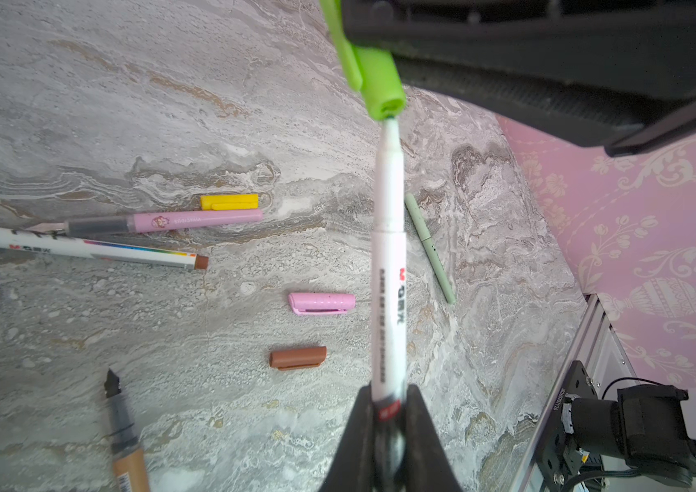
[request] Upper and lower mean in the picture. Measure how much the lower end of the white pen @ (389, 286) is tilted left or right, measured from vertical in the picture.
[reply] 0°
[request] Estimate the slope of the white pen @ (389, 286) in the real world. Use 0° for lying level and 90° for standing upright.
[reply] 19°
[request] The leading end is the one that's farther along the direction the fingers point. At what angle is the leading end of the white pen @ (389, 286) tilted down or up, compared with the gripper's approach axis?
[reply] 64° up
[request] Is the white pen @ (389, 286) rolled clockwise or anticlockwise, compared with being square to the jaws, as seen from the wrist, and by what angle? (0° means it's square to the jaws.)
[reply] 0°
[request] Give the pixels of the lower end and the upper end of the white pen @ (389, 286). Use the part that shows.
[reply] (389, 490) and (389, 117)
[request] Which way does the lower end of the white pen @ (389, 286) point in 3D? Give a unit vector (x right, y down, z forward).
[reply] (0.00, 1.00, 0.02)
